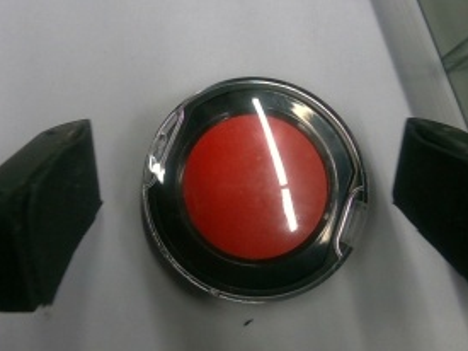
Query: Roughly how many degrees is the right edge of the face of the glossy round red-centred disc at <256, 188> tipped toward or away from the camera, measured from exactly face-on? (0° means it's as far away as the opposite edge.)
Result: Away from the camera by 6°.
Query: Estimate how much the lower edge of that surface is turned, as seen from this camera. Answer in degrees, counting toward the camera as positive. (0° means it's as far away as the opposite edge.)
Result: 5
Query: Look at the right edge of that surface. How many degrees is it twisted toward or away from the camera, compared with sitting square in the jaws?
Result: 0°.
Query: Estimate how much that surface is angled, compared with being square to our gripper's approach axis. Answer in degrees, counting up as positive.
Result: 30
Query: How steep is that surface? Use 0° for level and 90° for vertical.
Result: 1°.
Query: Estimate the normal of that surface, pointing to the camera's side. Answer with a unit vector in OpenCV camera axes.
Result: [0.05, -0.12, -0.99]
